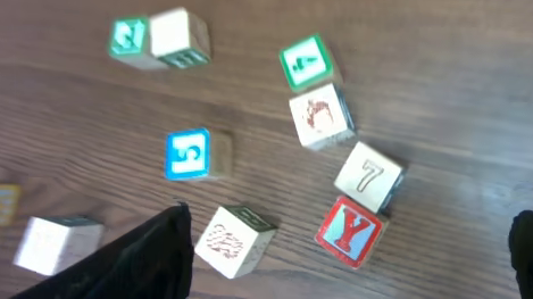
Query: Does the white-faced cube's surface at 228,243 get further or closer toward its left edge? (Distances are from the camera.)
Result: Further.
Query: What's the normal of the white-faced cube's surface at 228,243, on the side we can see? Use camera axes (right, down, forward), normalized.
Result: [-0.43, -0.14, -0.89]
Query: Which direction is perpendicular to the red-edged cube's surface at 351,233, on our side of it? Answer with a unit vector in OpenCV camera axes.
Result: [-0.44, -0.12, -0.89]
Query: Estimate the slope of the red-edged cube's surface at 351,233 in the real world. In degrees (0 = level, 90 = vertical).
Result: 1°.
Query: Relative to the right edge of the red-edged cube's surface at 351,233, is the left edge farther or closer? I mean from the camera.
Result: Farther.
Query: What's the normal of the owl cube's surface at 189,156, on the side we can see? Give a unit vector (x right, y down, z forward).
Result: [-0.43, -0.13, -0.89]
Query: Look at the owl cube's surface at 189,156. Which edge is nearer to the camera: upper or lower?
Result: Lower.
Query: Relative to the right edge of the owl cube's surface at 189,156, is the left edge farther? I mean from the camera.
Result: Yes.
